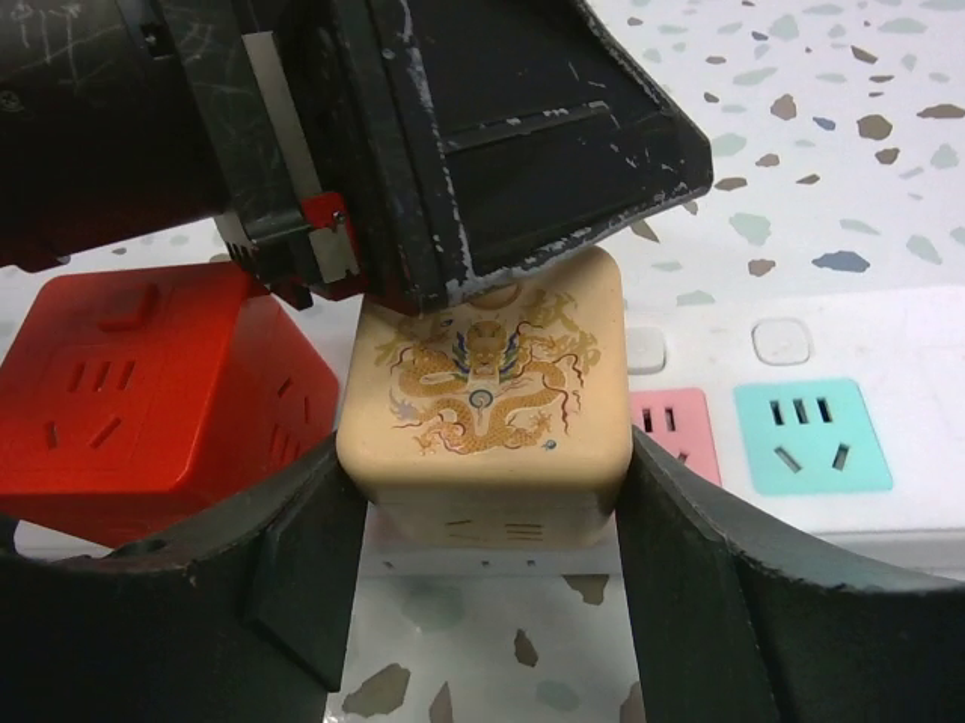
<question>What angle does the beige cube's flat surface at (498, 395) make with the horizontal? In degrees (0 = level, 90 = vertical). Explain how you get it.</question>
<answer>Normal (right, down, forward): [-0.08, -0.50, -0.86]
Up: [-0.17, -0.55, -0.82]
Result: 6°</answer>
